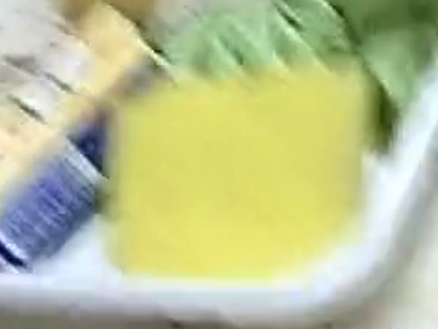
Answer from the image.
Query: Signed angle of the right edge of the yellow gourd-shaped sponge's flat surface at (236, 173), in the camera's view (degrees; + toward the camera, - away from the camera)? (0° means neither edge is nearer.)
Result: 25
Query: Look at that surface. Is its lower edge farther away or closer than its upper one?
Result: closer
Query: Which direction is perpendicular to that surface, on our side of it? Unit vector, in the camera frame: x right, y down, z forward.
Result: x=-0.42, y=-0.19, z=-0.89
